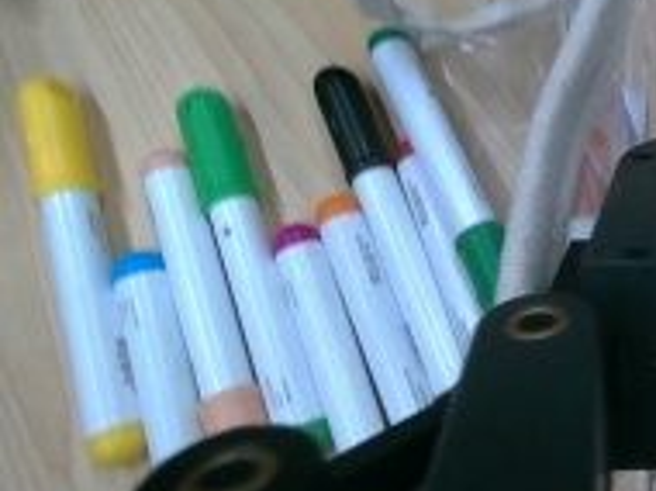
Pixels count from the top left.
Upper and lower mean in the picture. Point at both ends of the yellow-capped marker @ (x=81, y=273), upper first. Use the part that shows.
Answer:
(x=44, y=80) and (x=118, y=466)
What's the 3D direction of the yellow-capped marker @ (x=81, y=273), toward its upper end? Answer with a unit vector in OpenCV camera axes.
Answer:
x=-0.26, y=-0.91, z=0.32
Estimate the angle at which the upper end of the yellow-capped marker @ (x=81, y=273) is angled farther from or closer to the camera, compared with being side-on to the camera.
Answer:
farther from the camera by 21 deg
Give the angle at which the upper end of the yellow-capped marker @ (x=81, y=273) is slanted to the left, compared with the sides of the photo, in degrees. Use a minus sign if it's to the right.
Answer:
11
